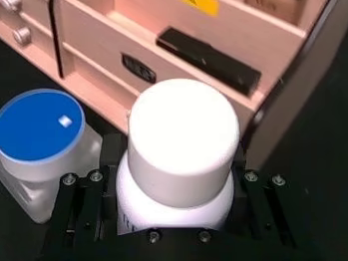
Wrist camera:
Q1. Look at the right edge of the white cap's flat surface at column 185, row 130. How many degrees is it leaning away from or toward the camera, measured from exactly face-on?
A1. Away by 5°

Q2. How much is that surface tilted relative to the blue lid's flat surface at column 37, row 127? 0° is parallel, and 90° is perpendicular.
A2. 1°

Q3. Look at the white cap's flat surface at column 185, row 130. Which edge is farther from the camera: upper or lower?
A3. Upper

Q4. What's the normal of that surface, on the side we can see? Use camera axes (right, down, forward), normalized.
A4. [0.04, -0.61, -0.79]

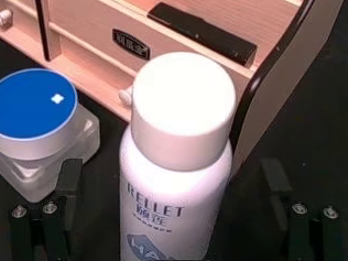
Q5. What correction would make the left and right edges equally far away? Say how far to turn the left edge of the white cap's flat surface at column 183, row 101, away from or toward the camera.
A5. Turn it away from the camera by 7°

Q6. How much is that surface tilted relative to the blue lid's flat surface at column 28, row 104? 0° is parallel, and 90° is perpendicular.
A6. 5°

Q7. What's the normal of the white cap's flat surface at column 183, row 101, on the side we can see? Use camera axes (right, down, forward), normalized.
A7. [0.08, -0.53, -0.84]

